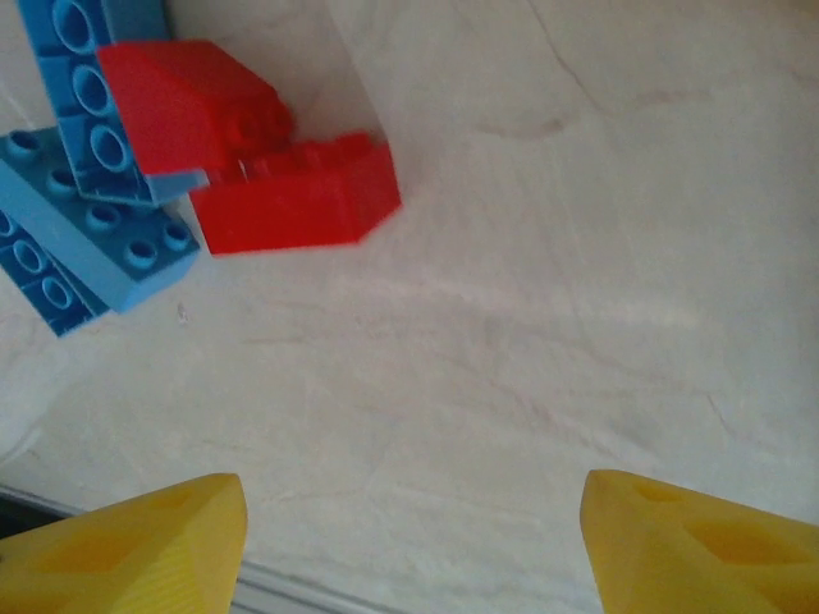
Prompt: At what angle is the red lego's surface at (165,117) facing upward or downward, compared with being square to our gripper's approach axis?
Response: 3 degrees down

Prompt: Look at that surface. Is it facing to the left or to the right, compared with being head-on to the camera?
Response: left

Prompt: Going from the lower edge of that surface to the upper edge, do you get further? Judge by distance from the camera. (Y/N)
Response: N

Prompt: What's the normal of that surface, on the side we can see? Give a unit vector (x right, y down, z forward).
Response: x=-0.30, y=0.46, z=-0.83

